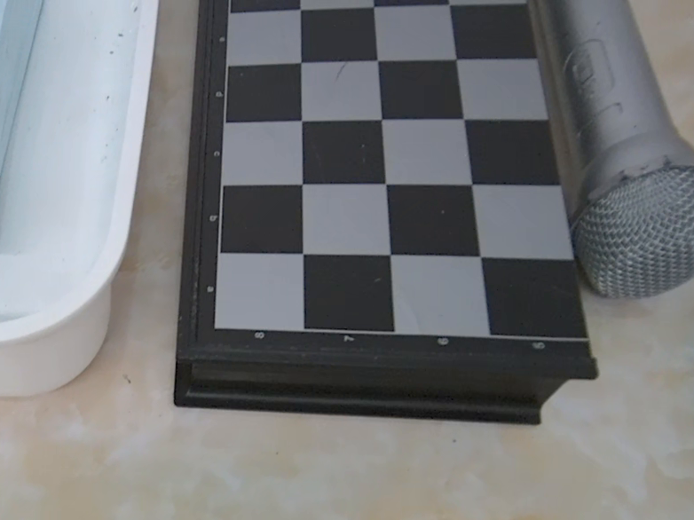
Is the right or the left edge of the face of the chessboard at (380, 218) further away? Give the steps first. Normal (right, down, forward): [0.22, -0.64, -0.74]
Result: right
